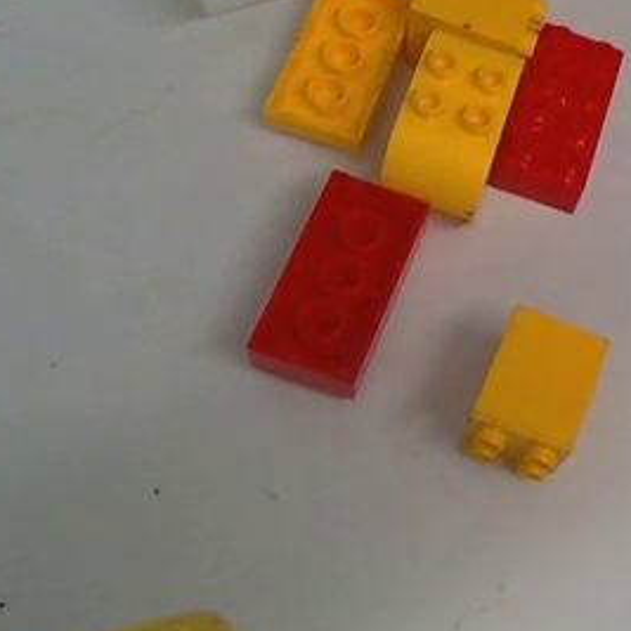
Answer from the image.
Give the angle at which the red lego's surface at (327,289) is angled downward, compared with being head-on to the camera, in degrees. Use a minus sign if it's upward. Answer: -18
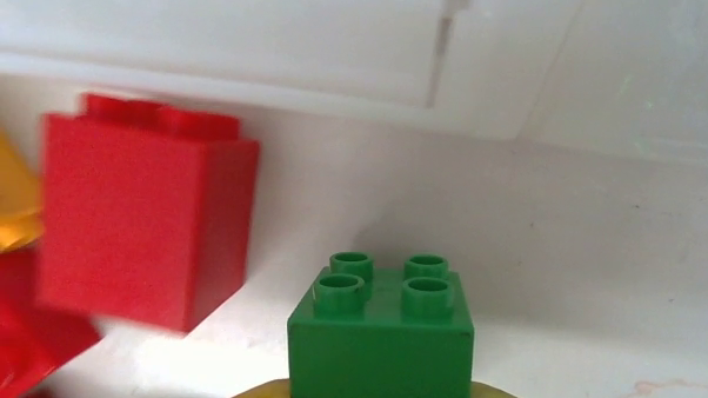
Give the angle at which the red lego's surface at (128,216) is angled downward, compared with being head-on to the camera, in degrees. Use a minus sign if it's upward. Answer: 10
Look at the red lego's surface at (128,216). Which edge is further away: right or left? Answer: left
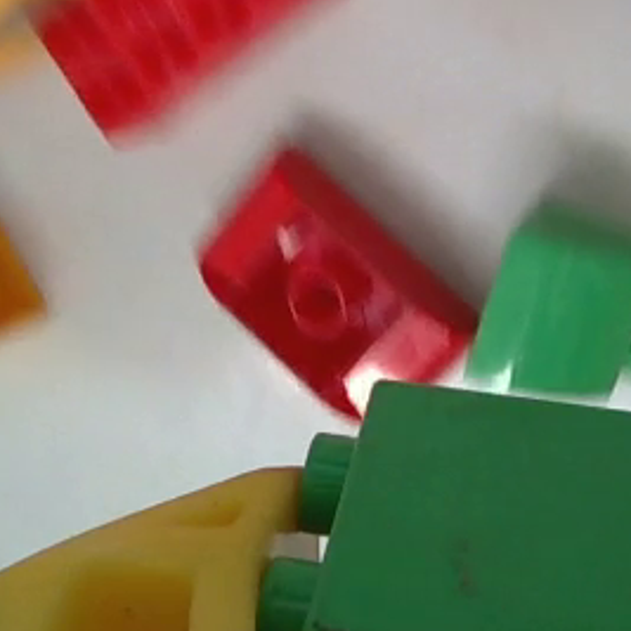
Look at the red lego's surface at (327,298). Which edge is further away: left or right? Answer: left
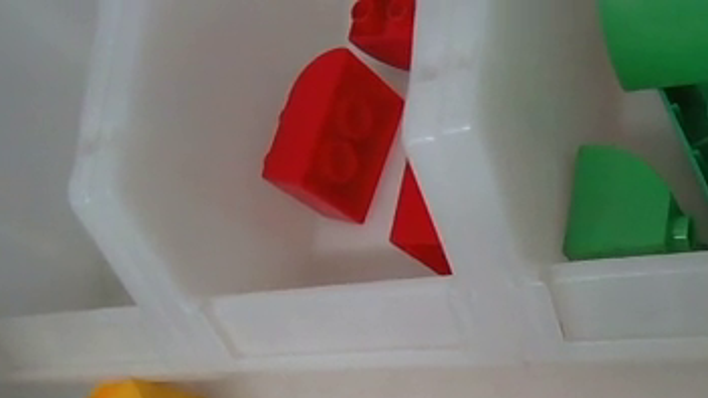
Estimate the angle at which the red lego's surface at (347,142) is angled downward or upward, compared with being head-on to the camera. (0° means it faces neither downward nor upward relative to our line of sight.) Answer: 3° down
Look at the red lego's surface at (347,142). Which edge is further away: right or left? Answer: right
